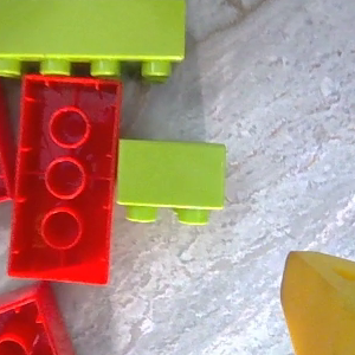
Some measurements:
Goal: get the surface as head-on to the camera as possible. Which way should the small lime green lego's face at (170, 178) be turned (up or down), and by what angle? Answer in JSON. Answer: {"turn": "up", "degrees": 5}
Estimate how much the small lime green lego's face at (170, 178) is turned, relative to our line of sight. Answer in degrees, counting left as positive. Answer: -5
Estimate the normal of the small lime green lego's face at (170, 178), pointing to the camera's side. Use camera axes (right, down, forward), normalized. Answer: [0.10, 0.08, -0.99]
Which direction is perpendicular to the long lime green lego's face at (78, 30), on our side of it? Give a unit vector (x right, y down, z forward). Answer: [0.11, 0.08, -0.99]
